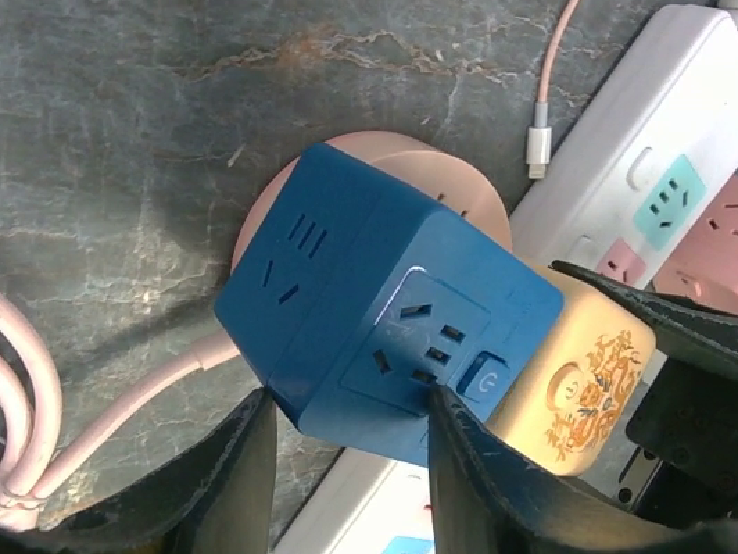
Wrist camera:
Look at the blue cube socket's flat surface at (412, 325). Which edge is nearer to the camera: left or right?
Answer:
Left.
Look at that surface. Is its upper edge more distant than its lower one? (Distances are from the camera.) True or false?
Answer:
False.
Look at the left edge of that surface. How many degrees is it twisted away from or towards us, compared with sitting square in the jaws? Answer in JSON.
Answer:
{"direction": "towards", "degrees": 27}
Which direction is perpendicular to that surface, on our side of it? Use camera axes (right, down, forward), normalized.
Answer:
(0.48, 0.36, -0.80)
